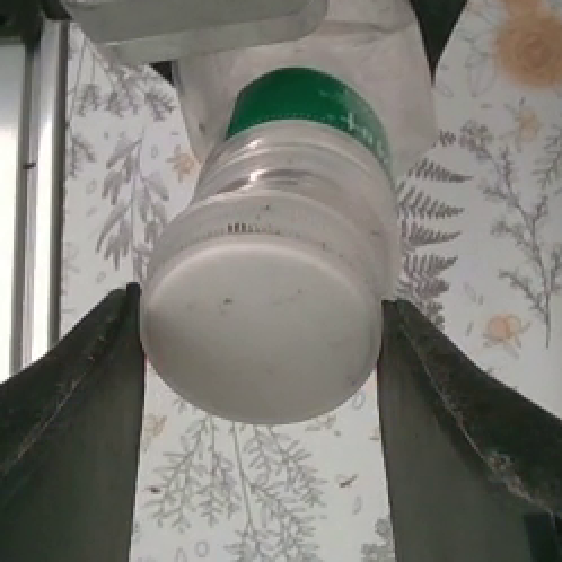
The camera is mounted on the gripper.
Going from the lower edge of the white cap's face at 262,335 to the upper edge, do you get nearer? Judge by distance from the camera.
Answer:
Yes.
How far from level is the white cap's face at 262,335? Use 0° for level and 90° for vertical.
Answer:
44°.
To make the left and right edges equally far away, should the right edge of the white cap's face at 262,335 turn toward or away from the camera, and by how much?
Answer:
Turn it away from the camera by 4°.
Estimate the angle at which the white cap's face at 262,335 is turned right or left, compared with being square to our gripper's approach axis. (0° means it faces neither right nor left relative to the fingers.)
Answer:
Left by 3°.
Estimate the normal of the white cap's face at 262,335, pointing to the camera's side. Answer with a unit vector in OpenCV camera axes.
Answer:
(-0.04, 0.54, -0.84)
